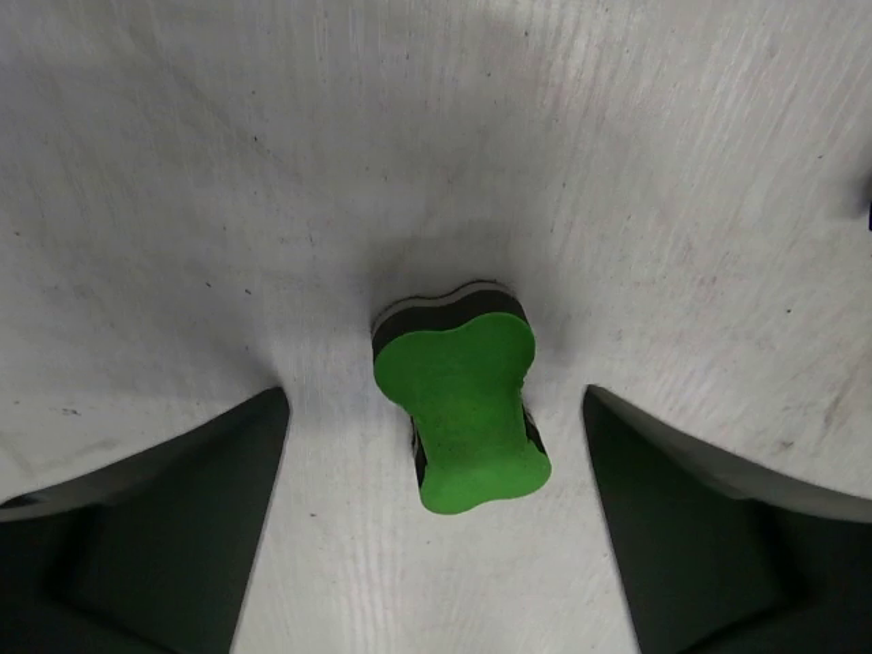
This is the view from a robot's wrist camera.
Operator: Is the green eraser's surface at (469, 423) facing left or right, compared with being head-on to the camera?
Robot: right
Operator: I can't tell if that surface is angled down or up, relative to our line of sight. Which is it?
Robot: down
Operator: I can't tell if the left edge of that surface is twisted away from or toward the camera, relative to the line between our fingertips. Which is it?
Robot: toward
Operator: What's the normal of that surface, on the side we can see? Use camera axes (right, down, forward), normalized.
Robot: x=0.14, y=0.59, z=-0.79
